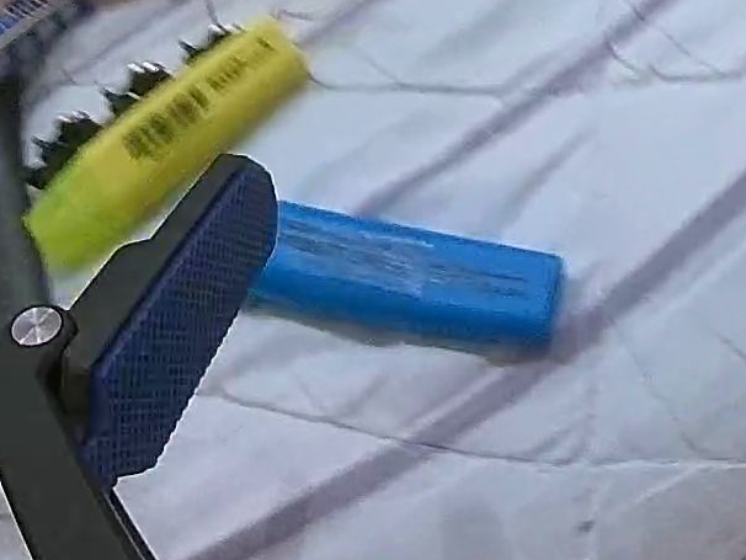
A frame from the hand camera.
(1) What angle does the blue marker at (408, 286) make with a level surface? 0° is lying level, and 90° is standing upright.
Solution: 1°
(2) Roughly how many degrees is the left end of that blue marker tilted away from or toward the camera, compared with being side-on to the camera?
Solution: away from the camera by 22°
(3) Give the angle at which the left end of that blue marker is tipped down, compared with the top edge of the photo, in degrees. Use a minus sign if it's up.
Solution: -12
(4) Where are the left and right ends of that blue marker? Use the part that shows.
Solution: (257, 248) and (562, 314)
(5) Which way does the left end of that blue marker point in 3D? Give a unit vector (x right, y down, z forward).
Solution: [-0.89, -0.19, 0.40]
